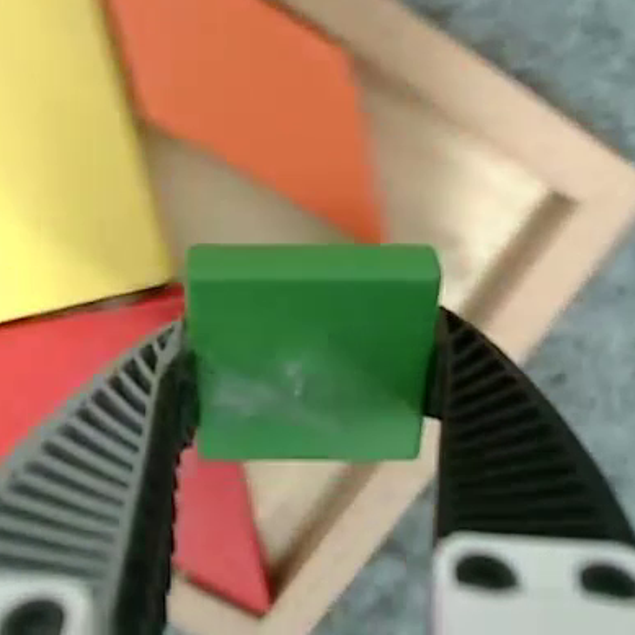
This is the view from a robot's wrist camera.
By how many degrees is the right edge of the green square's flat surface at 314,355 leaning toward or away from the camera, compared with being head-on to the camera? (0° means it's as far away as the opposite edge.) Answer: Toward by 2 degrees.
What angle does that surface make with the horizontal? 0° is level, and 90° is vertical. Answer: 7 degrees.
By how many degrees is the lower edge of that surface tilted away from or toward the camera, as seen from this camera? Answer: Away by 33 degrees.
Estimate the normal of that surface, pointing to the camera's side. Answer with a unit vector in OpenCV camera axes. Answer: [-0.02, 0.50, -0.87]
